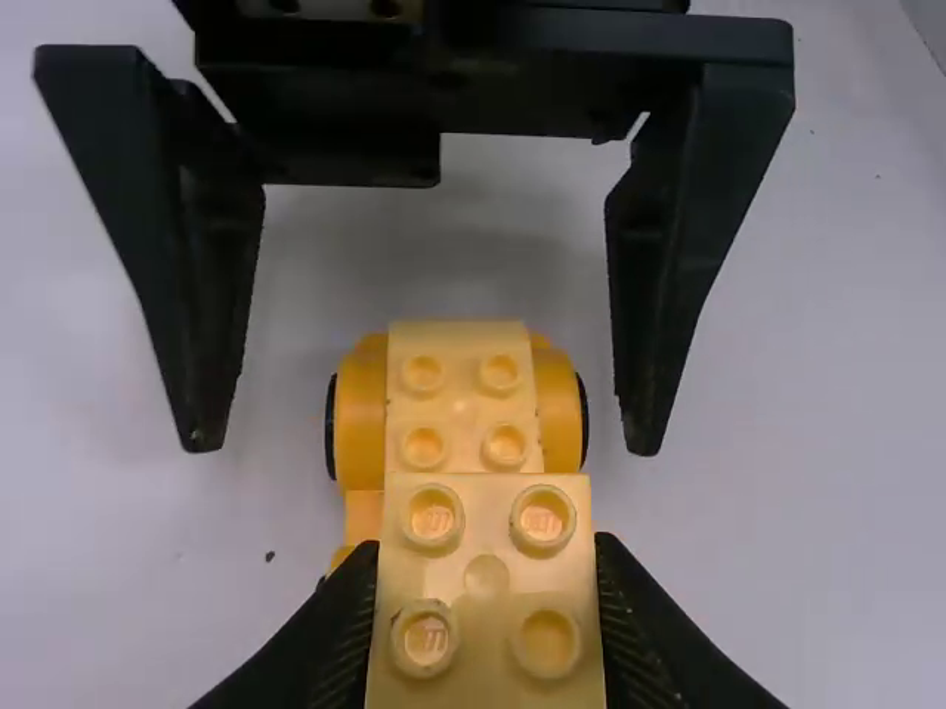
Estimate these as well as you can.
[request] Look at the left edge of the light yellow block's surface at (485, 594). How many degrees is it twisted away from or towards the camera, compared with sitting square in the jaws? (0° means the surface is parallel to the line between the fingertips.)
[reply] Away from the camera by 3°.
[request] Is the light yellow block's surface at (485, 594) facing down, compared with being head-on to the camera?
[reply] No.
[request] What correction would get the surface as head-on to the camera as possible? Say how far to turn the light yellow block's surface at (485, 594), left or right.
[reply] Turn it right by 4°.
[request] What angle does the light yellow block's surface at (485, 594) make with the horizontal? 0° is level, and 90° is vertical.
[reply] 10°.
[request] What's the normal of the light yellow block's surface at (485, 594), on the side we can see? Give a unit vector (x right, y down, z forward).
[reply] x=-0.09, y=-0.55, z=-0.83
